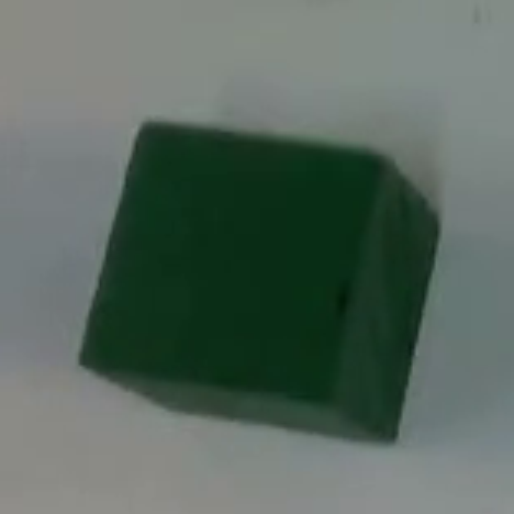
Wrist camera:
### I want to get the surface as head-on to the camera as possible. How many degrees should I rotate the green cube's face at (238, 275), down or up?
Turn it 15 deg down

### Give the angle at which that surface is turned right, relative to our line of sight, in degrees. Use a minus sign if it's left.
-20

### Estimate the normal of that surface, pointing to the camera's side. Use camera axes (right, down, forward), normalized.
x=-0.33, y=-0.24, z=-0.91

